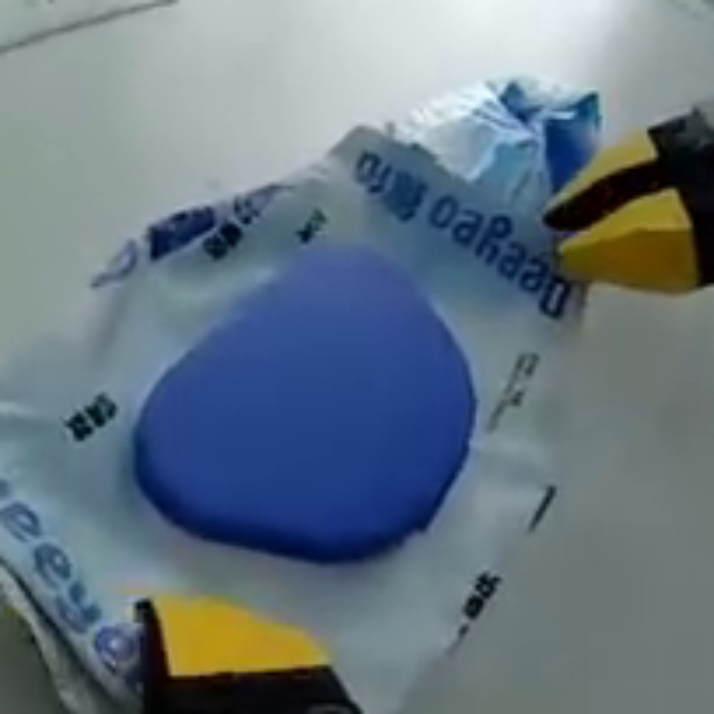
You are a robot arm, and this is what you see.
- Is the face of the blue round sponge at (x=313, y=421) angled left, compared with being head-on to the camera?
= no
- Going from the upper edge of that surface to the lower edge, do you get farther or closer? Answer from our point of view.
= closer
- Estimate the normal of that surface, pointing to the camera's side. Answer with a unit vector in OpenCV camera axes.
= x=0.42, y=-0.61, z=-0.67
